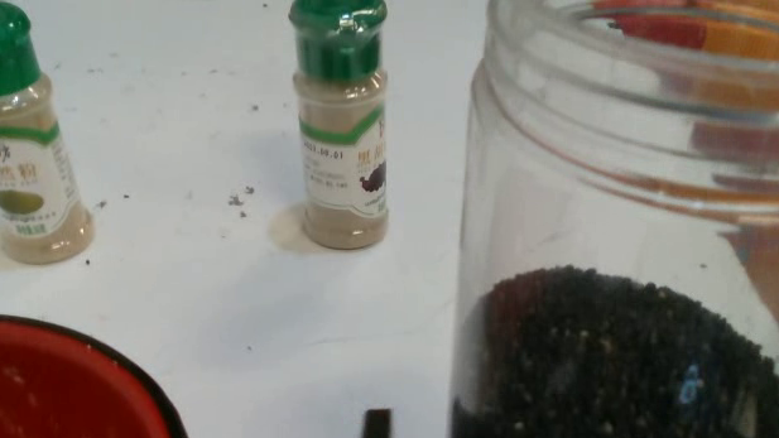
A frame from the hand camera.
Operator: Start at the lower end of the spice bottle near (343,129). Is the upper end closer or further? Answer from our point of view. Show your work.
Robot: Ends: upper (338,0); lower (349,248)
Axis, lower to upper (right, down, forward): (0.00, -0.82, -0.57)
Result: closer
